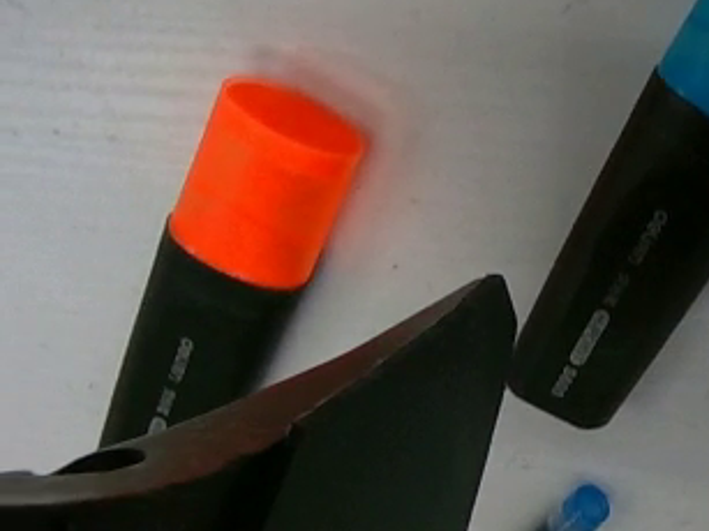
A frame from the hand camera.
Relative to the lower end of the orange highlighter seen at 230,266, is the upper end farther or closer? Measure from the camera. closer
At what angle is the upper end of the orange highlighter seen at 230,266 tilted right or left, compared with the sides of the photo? right by 23°
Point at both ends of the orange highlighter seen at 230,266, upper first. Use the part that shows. 302,92 and 151,455
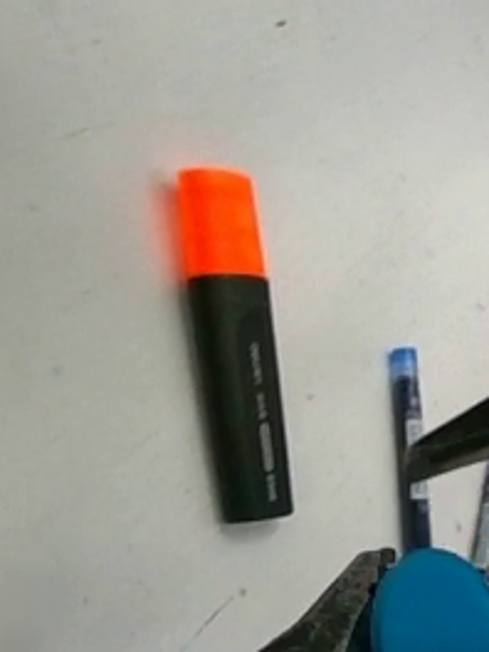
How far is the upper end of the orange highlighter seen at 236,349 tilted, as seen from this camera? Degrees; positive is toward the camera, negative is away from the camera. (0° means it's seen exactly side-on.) -7
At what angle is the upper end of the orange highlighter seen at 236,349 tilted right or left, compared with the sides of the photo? left by 5°
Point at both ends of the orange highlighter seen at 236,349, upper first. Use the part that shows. 219,168 and 252,521
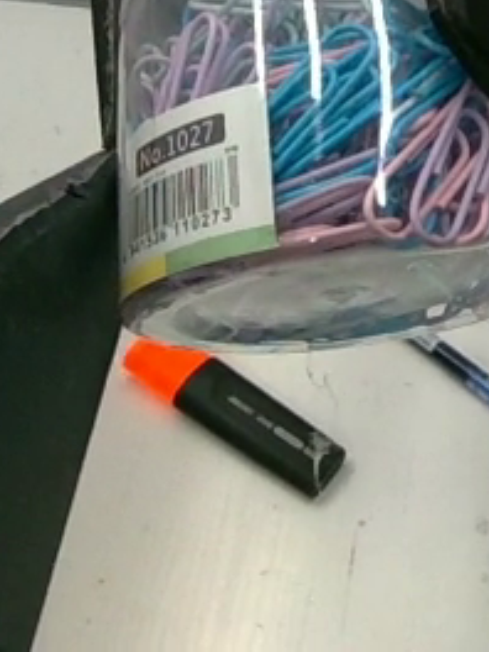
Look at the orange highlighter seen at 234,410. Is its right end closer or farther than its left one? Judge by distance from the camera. closer
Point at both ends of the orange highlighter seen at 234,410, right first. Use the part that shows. 335,477 and 133,343
